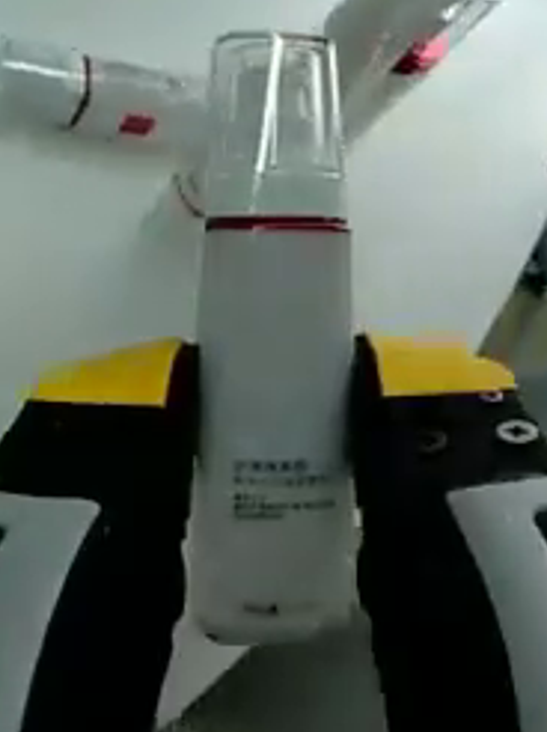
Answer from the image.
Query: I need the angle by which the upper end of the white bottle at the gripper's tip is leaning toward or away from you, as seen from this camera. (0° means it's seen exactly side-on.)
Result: away by 2 degrees
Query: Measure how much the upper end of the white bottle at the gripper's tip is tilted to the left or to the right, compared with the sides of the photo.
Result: right by 1 degree
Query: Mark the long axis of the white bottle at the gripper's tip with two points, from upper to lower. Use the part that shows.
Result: <278, 33> and <268, 642>
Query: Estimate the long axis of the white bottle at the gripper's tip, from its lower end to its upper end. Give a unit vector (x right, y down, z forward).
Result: x=0.01, y=-1.00, z=-0.01
